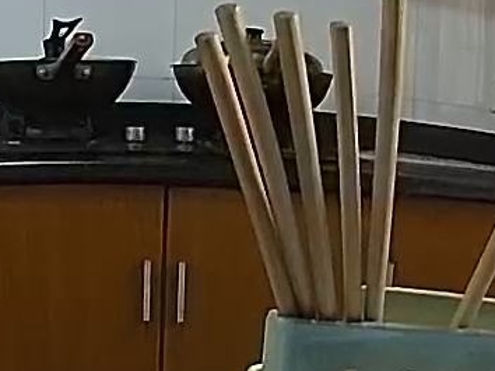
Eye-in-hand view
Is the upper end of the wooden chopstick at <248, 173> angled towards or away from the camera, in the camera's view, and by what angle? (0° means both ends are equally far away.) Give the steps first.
Ends: upper <205, 32>; lower <287, 317>
Axis, lower to upper (right, down, forward): x=-0.23, y=-0.84, z=-0.49
Result: 30° towards.

